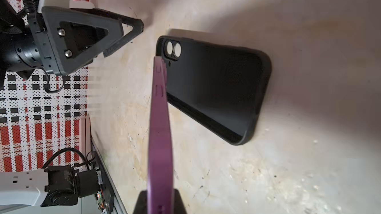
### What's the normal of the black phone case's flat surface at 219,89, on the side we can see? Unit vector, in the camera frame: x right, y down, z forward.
[-0.78, 0.09, -0.62]

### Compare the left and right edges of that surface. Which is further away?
the left edge

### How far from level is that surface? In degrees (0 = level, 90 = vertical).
2 deg

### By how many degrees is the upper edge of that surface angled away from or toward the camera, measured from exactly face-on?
toward the camera by 4 deg

